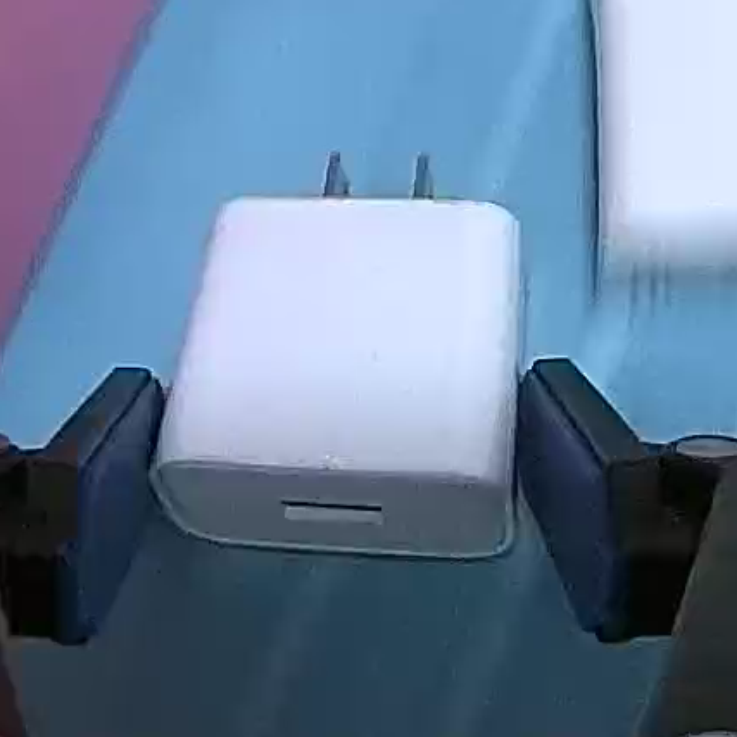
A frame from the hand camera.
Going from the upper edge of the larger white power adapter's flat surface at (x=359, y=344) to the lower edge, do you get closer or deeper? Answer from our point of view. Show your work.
Normal (right, down, forward): x=-0.09, y=-0.50, z=-0.86
Result: Closer
